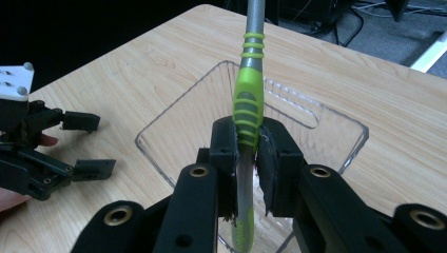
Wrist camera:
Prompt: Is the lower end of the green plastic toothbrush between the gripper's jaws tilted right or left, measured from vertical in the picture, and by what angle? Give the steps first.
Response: Ends: lower (242, 251); upper (255, 0)
Result: 3 degrees left.

